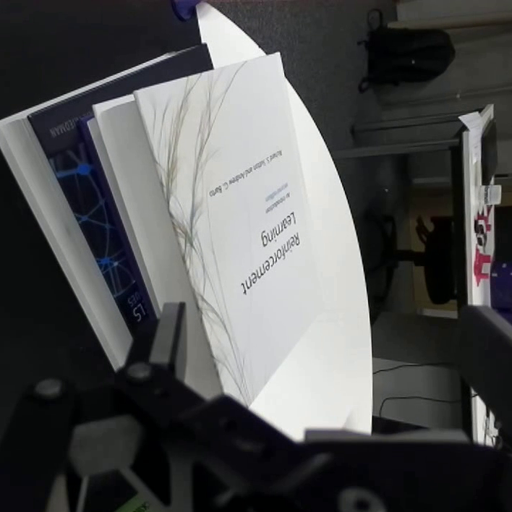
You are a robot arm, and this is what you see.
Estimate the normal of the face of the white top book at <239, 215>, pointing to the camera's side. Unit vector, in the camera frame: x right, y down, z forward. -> (0.86, 0.00, -0.52)
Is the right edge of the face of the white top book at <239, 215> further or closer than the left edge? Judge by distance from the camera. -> further
